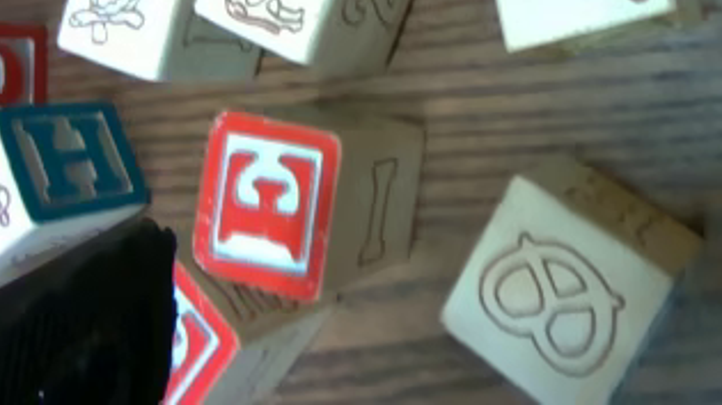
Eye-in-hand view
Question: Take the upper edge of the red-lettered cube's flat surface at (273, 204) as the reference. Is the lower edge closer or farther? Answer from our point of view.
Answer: Farther

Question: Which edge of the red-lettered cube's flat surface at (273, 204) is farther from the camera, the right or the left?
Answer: The left edge

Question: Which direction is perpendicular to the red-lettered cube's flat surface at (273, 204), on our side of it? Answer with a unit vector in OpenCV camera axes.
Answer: (-0.55, 0.14, -0.83)

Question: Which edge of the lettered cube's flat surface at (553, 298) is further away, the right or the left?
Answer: The left edge

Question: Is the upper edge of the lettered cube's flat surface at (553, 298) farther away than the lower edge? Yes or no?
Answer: No

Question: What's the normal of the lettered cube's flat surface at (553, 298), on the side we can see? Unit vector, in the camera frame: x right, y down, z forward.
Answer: (-0.53, 0.14, -0.84)

